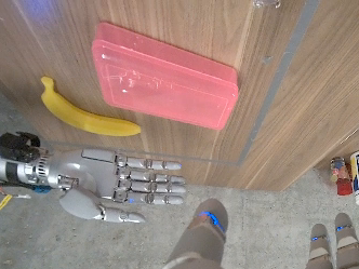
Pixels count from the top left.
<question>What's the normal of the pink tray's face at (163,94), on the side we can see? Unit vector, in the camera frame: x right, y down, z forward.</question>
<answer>(-0.12, 0.85, -0.51)</answer>
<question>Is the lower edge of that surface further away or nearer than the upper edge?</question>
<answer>further away</answer>
